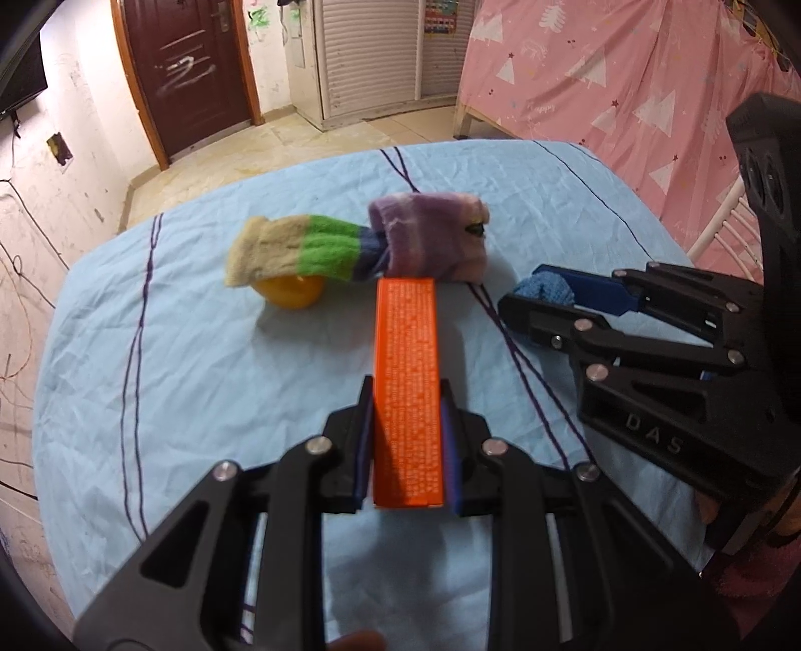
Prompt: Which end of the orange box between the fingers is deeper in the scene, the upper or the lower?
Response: upper

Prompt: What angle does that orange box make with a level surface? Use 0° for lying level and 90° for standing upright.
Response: 1 deg

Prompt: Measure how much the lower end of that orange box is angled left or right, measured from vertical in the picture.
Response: right by 2 deg

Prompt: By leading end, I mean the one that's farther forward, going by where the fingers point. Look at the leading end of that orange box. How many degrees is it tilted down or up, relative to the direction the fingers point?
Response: up by 45 deg

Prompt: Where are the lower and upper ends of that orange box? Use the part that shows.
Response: 411,508 and 402,277

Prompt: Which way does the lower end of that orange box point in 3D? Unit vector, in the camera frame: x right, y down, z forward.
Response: (0.03, 0.88, -0.48)

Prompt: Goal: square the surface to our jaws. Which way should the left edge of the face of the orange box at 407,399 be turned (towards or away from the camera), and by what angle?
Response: 0 deg

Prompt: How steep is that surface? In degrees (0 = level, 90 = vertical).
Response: 2 deg

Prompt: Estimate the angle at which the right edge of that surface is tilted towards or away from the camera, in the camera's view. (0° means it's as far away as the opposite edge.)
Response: away by 2 deg

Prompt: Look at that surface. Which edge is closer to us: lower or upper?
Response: lower

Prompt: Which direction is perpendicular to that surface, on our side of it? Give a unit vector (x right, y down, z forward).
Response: (0.01, -0.48, -0.88)

